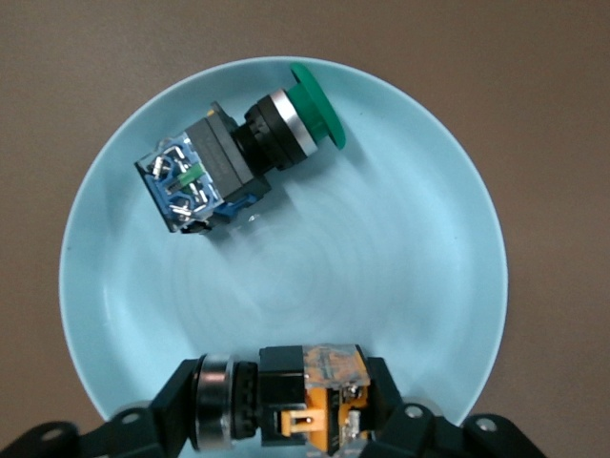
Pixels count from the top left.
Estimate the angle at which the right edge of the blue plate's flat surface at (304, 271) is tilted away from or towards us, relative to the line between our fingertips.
5 deg towards
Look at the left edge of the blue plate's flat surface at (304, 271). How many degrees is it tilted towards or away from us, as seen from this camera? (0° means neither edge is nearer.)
6 deg away
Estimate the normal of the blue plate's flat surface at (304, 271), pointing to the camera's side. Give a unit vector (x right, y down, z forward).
[-0.10, -0.04, -0.99]
